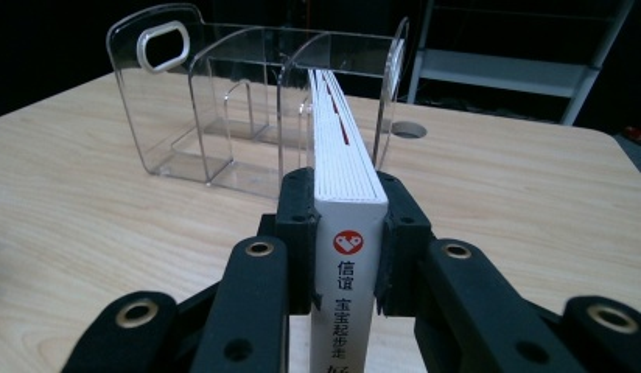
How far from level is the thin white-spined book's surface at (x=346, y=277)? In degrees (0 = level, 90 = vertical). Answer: 75°.
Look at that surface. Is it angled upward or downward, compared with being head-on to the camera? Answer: Downward.
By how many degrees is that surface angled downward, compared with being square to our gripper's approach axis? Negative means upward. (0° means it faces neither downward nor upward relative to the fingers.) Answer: 4
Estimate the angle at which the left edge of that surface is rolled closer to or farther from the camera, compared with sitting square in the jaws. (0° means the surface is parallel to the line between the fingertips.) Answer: 1° closer to the camera.
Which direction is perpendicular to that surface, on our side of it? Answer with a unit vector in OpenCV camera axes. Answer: [0.05, 0.38, -0.92]
